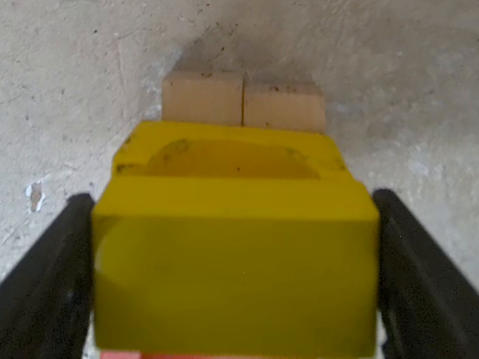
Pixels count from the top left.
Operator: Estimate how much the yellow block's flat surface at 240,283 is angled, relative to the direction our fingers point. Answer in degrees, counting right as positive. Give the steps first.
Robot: Normal (right, down, forward): [0.00, 0.26, -0.96]
Fingers: [-0.03, -0.78, 0.63]
Result: -2
